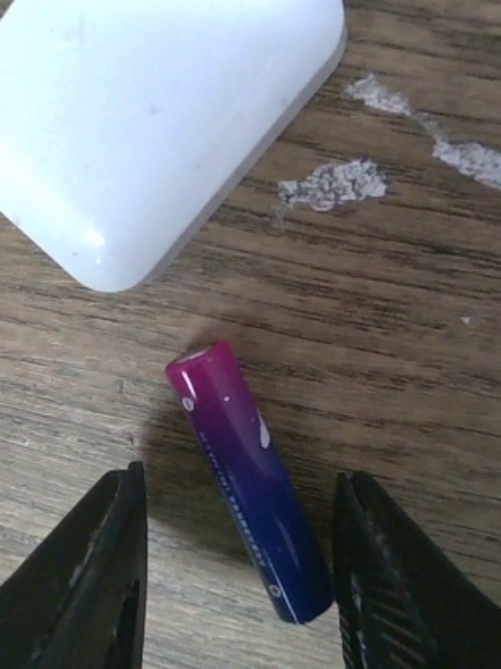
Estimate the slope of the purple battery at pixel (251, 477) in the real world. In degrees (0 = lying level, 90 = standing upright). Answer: 1 degree
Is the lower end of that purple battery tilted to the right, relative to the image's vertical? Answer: yes
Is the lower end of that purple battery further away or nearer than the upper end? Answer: further away
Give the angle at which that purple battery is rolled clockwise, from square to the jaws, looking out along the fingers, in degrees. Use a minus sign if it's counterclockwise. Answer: -25
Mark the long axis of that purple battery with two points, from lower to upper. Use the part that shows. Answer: (314, 618) and (195, 351)
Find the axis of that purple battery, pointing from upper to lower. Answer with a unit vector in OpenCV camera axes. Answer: x=0.40, y=0.91, z=0.14
